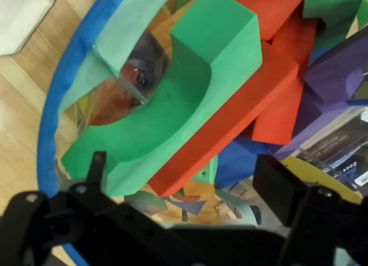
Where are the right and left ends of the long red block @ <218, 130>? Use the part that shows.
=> <290, 58> and <156, 192>
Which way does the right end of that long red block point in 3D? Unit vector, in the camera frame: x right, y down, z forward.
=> x=0.68, y=-0.72, z=-0.12
